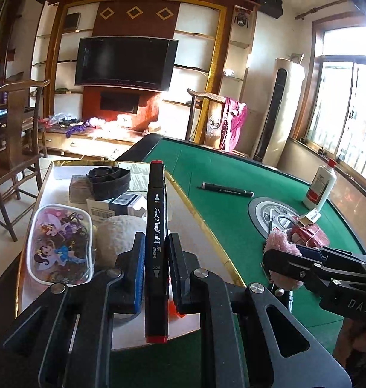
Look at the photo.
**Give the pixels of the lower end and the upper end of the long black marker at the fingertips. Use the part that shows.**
x=155, y=343 and x=156, y=160

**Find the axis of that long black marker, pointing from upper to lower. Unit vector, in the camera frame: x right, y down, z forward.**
(0.08, 0.81, -0.59)

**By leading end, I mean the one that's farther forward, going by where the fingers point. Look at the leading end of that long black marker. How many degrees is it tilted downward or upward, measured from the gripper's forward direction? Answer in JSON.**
{"direction": "up", "degrees": 39}

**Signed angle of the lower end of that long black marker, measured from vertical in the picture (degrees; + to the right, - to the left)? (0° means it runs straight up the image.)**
0

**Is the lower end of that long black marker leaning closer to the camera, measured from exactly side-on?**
Yes

